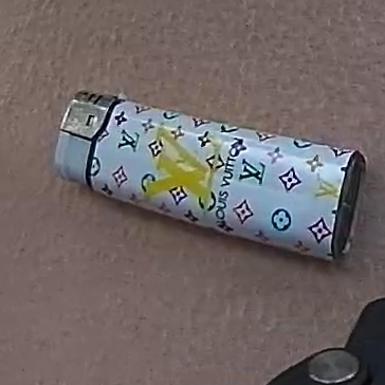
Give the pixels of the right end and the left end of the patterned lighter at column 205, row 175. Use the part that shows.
column 354, row 217 and column 60, row 125
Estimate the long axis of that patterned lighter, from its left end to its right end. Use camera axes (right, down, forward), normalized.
[0.80, 0.24, -0.56]
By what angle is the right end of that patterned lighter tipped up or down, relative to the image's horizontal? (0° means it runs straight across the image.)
17° down
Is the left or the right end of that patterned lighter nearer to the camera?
the right end
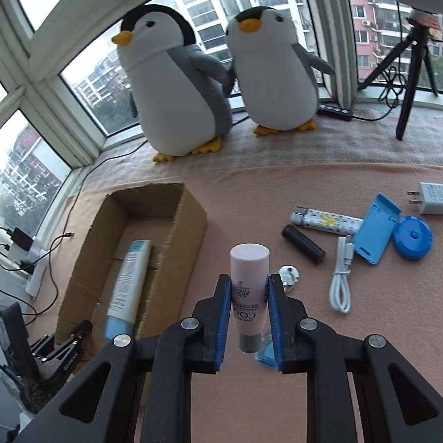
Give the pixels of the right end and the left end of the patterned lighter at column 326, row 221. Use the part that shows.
column 361, row 229 and column 290, row 214
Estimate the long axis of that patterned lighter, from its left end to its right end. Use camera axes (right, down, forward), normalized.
[0.82, 0.19, -0.53]
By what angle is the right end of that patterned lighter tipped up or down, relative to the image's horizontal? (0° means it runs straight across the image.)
11° down
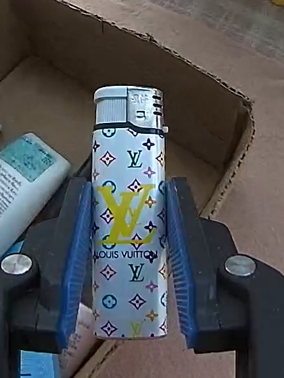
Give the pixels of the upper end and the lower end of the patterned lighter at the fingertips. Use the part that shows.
column 126, row 86 and column 130, row 339
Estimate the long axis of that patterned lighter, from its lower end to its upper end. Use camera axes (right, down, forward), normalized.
[-0.02, -0.99, 0.12]
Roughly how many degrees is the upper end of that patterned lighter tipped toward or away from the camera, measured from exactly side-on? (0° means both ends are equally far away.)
4° away from the camera
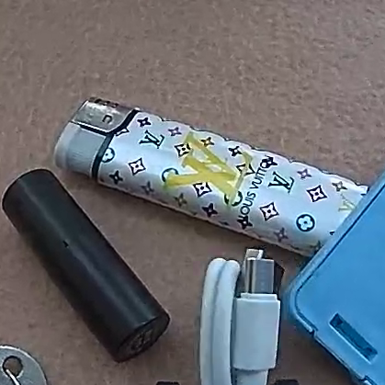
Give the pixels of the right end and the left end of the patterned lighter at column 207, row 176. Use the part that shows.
column 352, row 229 and column 61, row 126
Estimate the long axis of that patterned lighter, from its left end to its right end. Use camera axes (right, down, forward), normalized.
[0.91, 0.33, -0.27]
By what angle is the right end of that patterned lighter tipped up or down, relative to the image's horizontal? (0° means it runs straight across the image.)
20° down
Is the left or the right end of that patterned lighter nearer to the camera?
the right end
